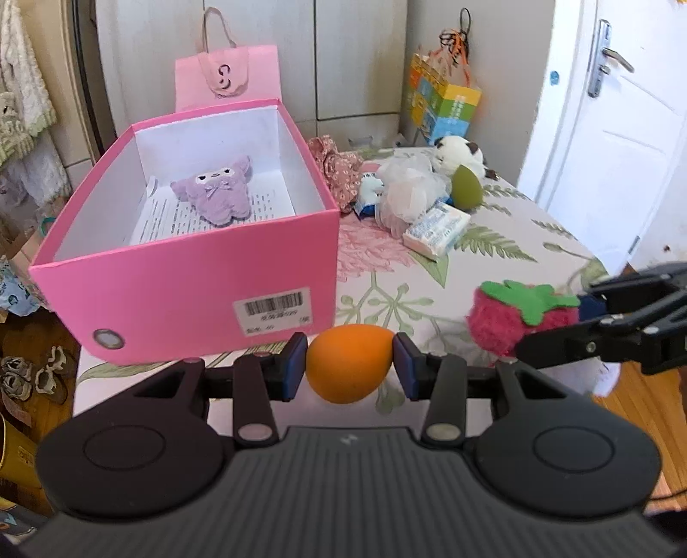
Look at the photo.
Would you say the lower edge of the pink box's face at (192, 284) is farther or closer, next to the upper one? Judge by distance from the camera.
Farther.

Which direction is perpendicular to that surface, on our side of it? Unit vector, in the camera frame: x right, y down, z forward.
[0.28, 0.69, -0.66]

